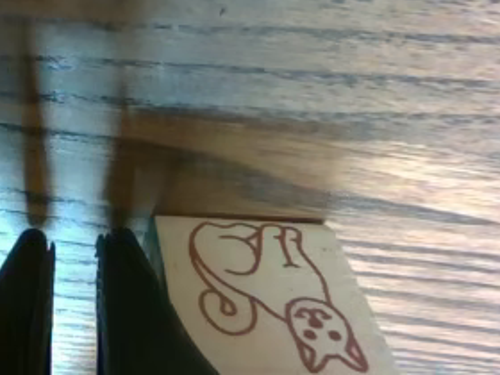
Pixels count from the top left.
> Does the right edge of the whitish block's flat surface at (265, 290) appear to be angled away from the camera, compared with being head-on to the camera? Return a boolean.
True
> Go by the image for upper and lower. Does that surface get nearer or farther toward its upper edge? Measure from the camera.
Farther
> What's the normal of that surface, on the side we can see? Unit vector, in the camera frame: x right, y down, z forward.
[0.21, -0.80, -0.56]
